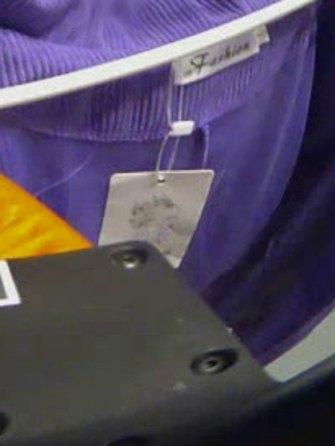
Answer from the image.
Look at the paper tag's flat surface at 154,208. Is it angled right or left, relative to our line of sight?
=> right
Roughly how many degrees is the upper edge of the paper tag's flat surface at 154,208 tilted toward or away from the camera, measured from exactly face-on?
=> toward the camera by 40°
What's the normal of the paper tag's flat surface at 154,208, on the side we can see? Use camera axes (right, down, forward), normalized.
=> (0.39, 0.62, -0.68)
